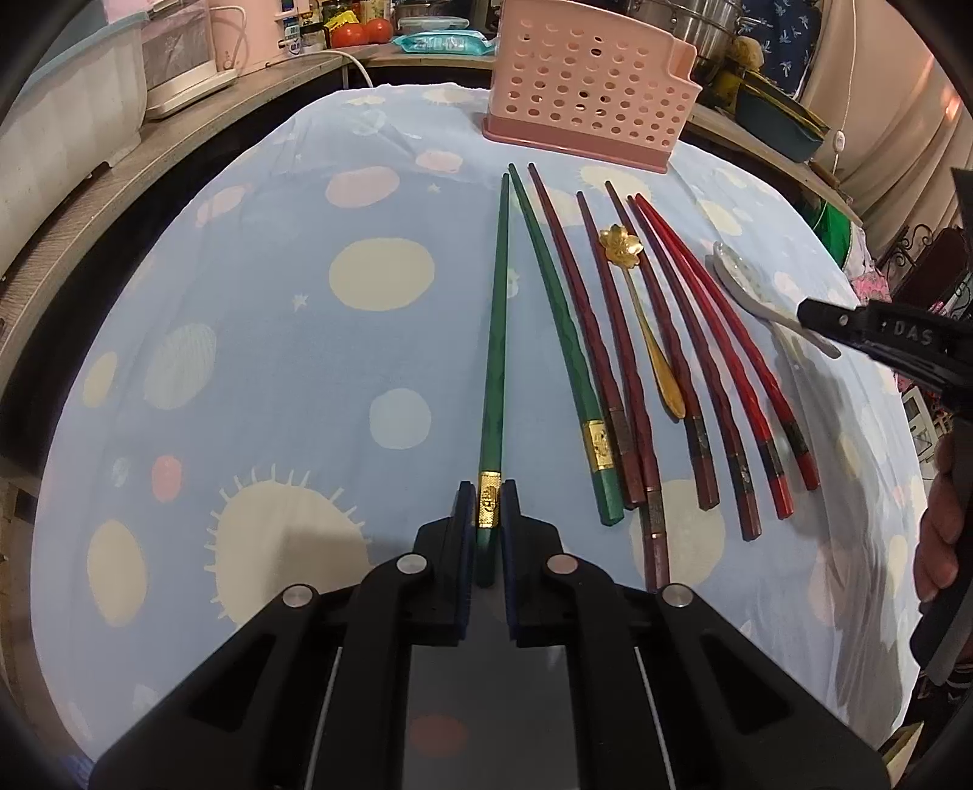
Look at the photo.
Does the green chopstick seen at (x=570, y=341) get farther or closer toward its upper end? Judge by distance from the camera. Farther
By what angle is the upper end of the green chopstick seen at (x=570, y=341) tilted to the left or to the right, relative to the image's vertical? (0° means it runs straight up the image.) To the left by 16 degrees
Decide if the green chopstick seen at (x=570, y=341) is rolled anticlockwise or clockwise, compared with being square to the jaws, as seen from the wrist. Anticlockwise
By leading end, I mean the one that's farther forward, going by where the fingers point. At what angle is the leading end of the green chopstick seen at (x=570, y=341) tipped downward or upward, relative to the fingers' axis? Upward by 47 degrees
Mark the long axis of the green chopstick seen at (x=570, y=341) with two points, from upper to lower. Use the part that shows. (x=510, y=164) and (x=613, y=524)
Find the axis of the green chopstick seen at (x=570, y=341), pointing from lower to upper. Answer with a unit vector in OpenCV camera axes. x=-0.12, y=-0.88, z=0.45
